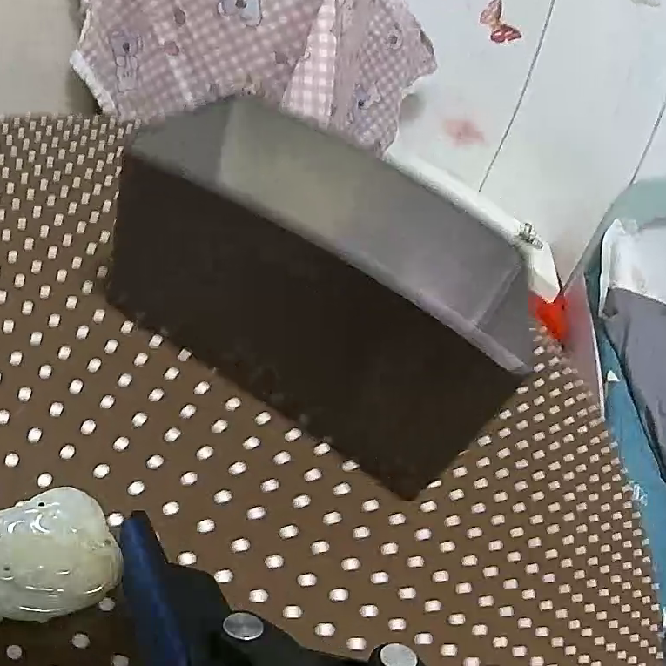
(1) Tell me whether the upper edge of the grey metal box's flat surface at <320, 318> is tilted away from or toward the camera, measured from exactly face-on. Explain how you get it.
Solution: Normal (right, down, forward): [-0.31, 0.51, -0.80]
Result: toward the camera
